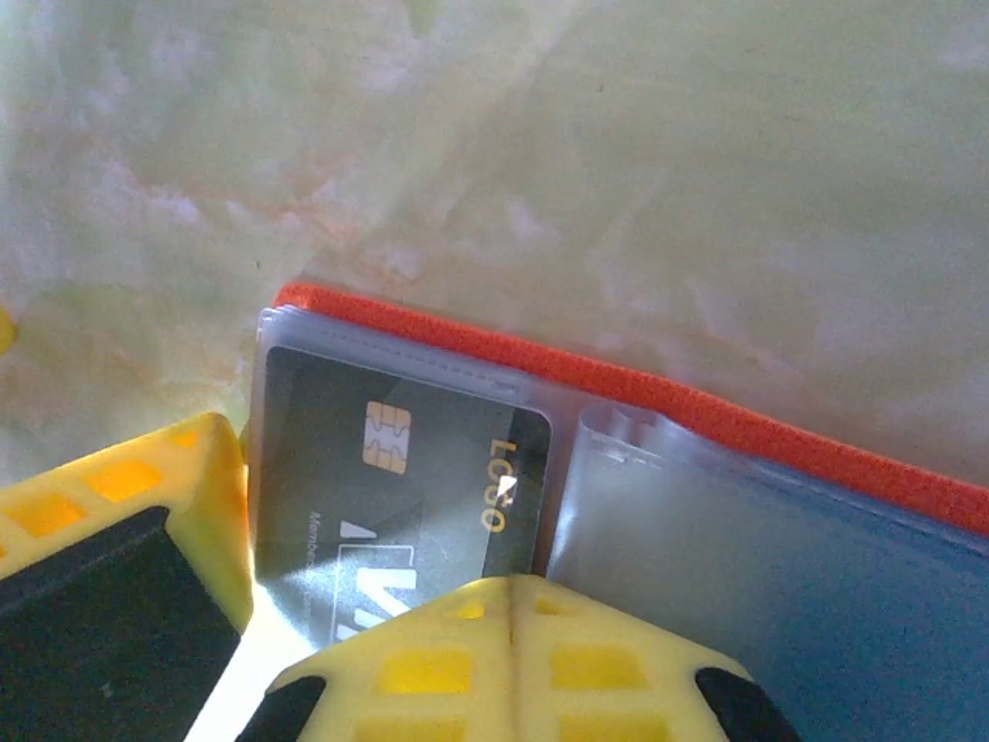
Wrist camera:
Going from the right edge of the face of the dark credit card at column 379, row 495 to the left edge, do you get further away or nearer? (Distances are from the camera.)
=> further away
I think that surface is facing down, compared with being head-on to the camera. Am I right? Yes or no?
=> yes
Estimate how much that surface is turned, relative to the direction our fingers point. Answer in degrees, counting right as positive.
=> -25
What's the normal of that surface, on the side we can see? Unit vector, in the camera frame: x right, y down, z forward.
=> (-0.42, 0.15, -0.89)
